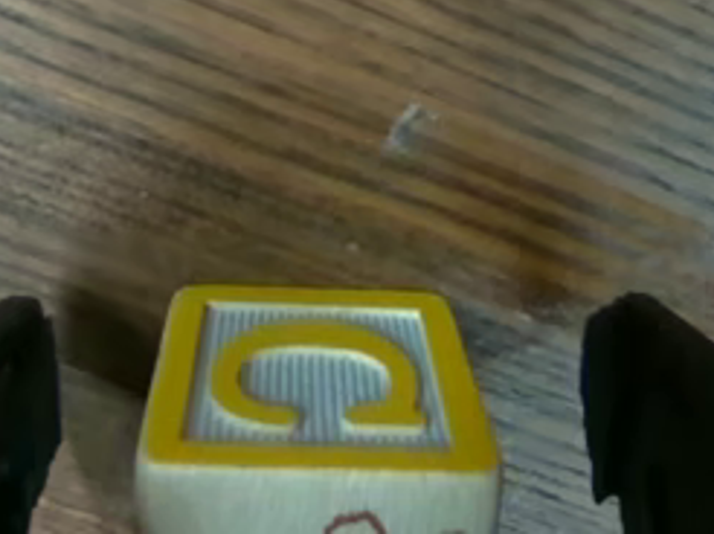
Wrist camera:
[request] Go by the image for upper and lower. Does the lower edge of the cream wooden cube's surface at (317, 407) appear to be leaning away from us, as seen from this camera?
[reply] no
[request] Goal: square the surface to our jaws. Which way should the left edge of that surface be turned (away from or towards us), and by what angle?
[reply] turn it 2° away from us
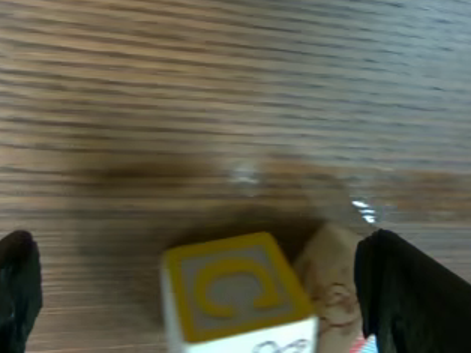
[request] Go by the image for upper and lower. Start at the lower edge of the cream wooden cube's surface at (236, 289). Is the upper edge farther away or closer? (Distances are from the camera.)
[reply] farther away
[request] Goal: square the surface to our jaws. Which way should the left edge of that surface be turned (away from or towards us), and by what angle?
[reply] turn it 3° towards us
